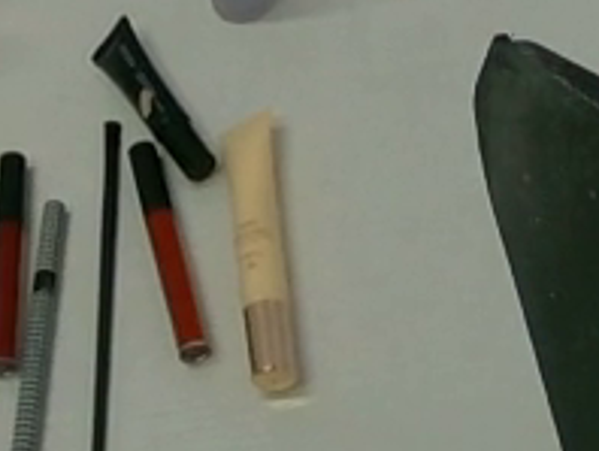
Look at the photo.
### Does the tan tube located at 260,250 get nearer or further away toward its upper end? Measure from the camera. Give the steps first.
Ends: upper 245,114; lower 277,394
Axis, lower to upper (right, down, forward): (-0.11, -0.82, 0.56)
Result: Further away.

